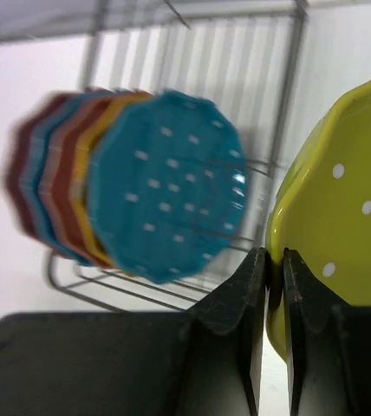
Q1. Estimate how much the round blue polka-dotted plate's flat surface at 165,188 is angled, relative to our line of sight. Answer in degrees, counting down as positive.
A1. 5

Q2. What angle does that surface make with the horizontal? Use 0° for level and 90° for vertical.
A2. 72 degrees

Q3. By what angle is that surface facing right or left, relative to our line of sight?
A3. 34 degrees right

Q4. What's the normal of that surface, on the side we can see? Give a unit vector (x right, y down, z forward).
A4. [0.60, 0.11, -0.79]

